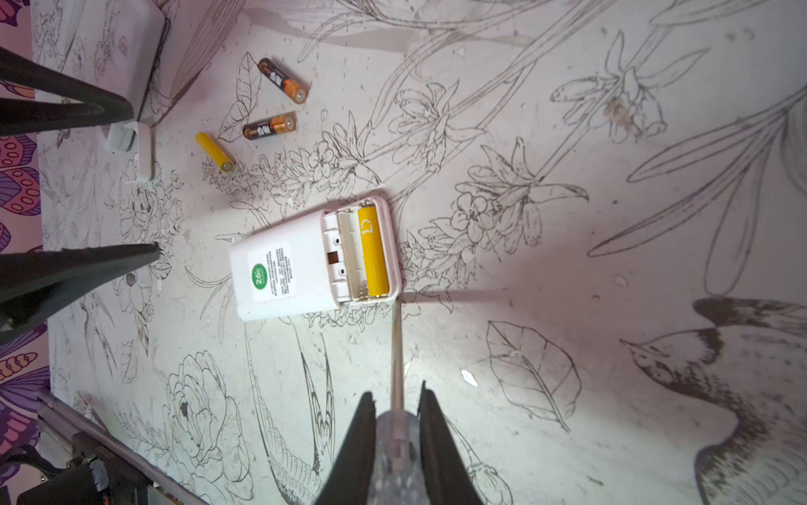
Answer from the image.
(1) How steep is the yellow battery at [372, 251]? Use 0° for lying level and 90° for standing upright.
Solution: 3 deg
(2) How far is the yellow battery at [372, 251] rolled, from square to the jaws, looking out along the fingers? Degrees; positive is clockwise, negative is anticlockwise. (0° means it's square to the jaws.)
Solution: -12
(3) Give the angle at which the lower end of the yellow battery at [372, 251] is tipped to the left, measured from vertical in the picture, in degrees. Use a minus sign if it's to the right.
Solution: -9
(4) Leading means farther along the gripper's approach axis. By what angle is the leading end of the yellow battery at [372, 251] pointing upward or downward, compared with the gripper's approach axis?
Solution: Up by 57 deg
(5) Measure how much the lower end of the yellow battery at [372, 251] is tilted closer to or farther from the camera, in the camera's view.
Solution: Closer by 6 deg
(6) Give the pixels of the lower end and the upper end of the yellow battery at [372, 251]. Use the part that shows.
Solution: [379, 296] and [365, 206]
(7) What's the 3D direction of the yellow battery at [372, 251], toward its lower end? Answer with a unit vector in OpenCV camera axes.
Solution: x=0.17, y=0.98, z=-0.09
